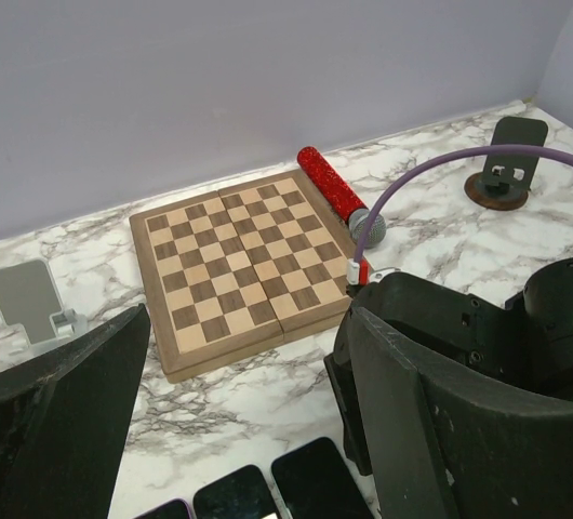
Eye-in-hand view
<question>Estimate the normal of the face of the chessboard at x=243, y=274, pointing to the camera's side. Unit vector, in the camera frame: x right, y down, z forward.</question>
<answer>x=-0.03, y=-0.67, z=-0.74</answer>
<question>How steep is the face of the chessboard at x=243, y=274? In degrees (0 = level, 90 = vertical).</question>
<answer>0°.</answer>
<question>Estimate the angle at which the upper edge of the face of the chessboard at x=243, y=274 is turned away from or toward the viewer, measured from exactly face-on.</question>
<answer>Away from the viewer by 40°.</answer>
